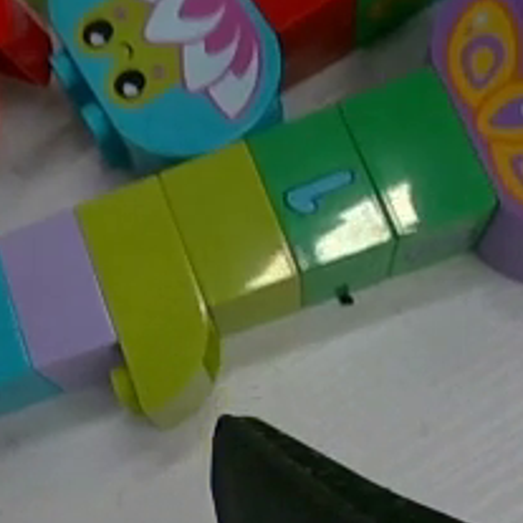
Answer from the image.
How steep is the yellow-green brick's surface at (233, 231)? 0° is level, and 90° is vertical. 1°
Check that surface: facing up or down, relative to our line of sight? up
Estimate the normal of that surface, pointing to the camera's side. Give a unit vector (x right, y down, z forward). x=-0.04, y=-0.27, z=-0.96
